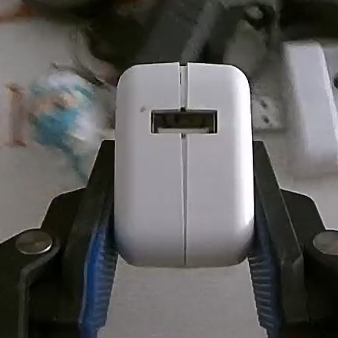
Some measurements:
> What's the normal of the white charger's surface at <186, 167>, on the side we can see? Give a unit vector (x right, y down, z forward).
(-0.04, -0.25, -0.97)
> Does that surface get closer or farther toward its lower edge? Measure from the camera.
Closer
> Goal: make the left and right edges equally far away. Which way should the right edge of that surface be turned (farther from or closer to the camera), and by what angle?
0°
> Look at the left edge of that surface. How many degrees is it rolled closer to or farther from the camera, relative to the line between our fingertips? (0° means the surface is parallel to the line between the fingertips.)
2° farther from the camera
